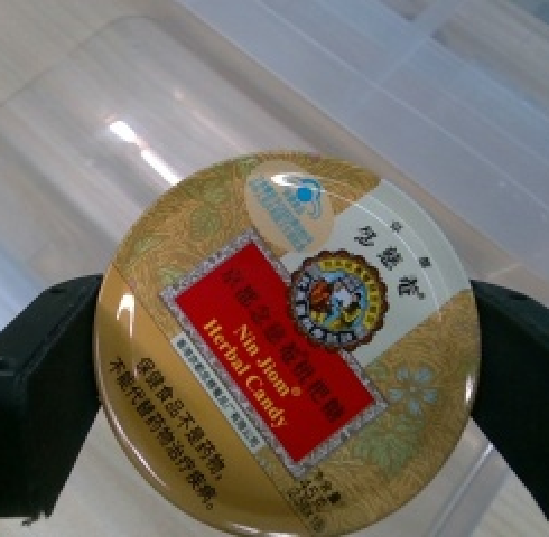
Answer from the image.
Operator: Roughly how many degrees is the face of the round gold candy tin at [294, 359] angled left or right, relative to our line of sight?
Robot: 7° right
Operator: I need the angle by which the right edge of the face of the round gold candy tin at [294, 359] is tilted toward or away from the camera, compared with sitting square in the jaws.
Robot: 1° toward the camera
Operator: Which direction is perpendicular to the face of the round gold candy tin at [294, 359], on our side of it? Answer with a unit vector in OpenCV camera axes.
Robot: x=0.08, y=-0.11, z=-0.99
